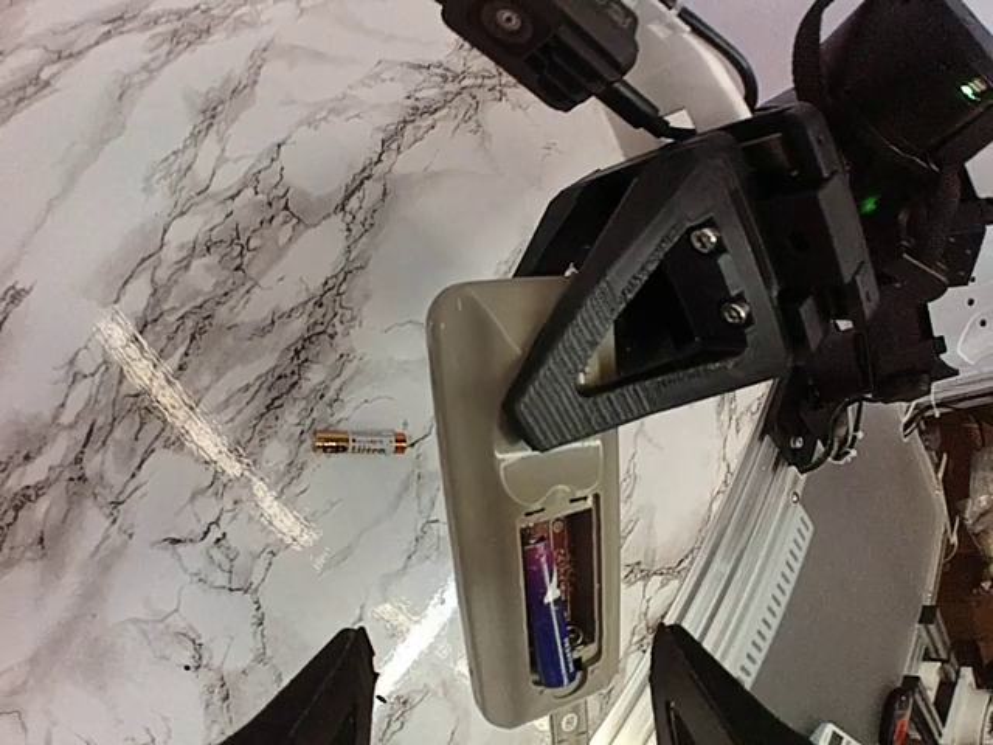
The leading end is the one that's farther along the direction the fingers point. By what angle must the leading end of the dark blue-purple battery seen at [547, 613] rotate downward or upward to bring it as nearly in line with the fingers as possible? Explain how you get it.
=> Ends: upper [534, 538]; lower [560, 688]
Axis, lower to upper (right, down, forward): [-0.17, -0.98, -0.05]
Fingers: [0.02, -0.39, 0.92]
Result: turn it down by 71°
